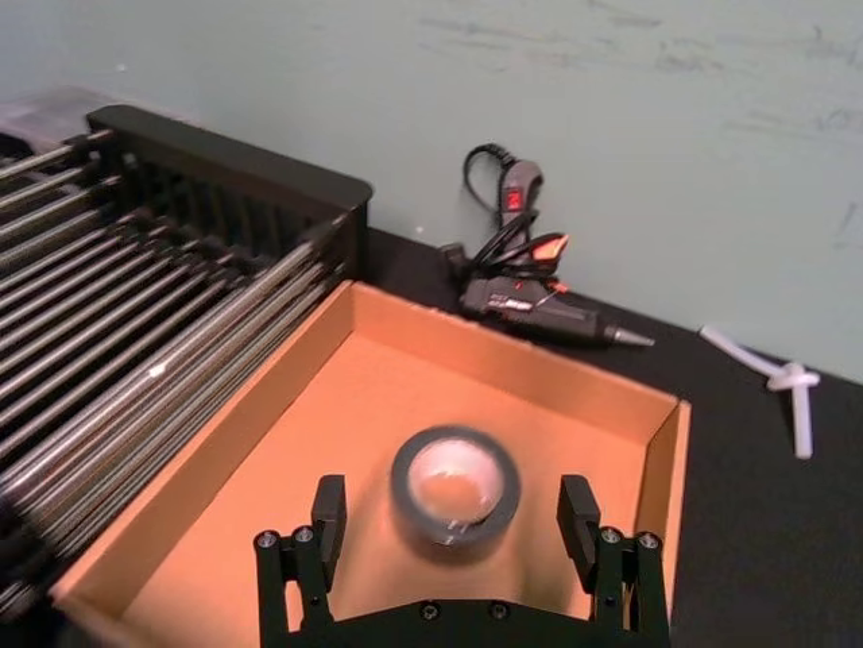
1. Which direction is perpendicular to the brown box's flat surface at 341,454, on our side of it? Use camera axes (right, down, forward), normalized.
[0.07, -0.74, -0.67]
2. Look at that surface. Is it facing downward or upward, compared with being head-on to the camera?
up
